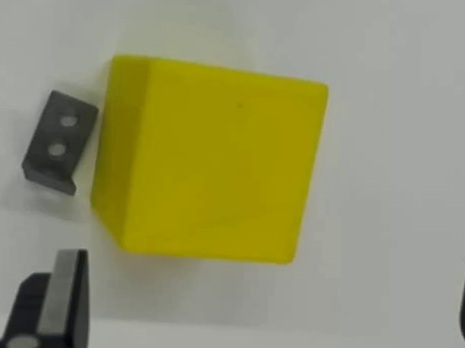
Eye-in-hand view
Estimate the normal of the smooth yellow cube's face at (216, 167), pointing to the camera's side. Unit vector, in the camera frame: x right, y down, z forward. x=0.36, y=0.19, z=-0.92
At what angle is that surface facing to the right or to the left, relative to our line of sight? to the right by 20 deg
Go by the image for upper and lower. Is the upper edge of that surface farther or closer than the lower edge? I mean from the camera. closer
